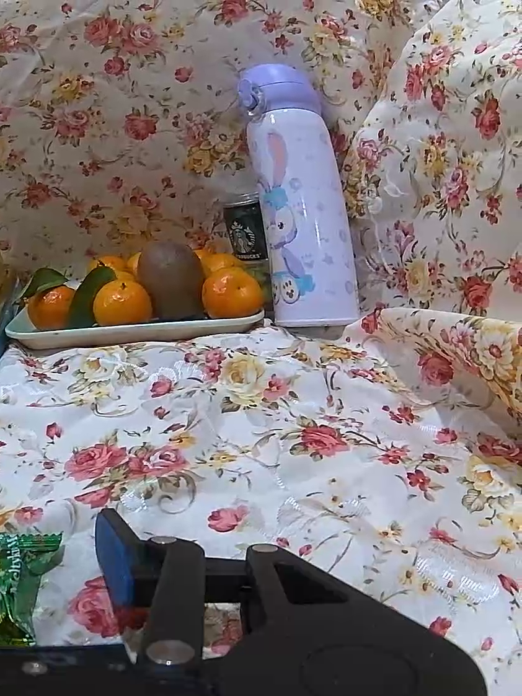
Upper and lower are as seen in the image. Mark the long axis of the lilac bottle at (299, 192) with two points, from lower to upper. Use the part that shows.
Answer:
(318, 325) and (264, 64)
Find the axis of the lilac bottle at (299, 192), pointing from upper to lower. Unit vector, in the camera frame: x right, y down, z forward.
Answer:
[0.07, 0.99, 0.08]
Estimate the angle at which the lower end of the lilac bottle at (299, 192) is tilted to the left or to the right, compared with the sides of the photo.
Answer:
12° to the right.
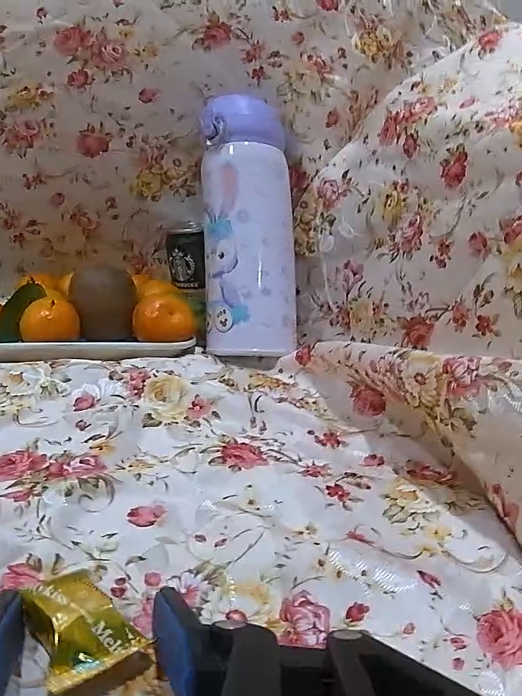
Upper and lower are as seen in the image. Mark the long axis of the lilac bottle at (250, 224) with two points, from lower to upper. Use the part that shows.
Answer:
(248, 356) and (245, 94)
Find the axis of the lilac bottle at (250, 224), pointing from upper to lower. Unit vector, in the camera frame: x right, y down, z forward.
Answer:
[-0.05, 1.00, -0.03]
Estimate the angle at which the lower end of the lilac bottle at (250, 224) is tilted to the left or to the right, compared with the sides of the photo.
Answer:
1° to the right.
